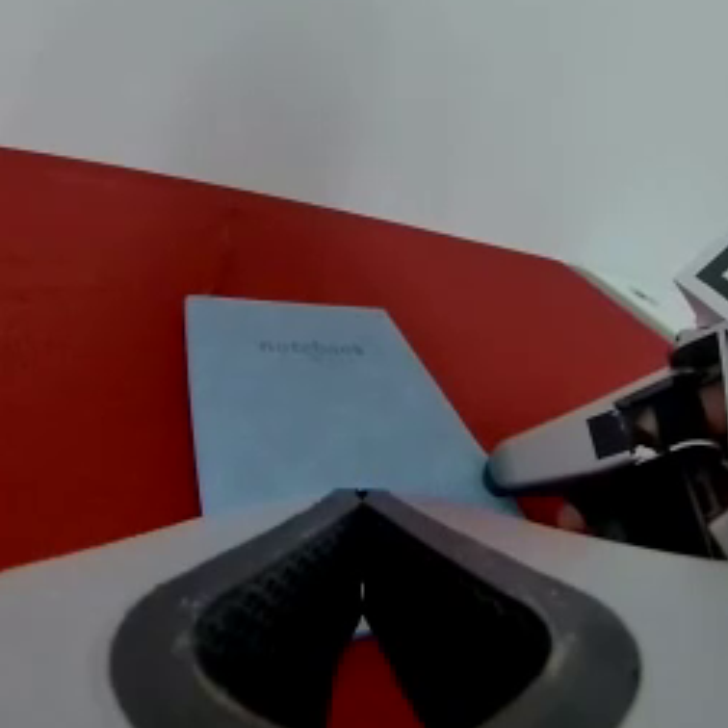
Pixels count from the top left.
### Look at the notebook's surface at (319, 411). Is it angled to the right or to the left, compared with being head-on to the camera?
Right

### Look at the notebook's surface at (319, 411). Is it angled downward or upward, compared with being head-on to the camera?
Up

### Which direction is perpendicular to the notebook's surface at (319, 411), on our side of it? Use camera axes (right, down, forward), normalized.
x=0.28, y=-0.75, z=-0.60

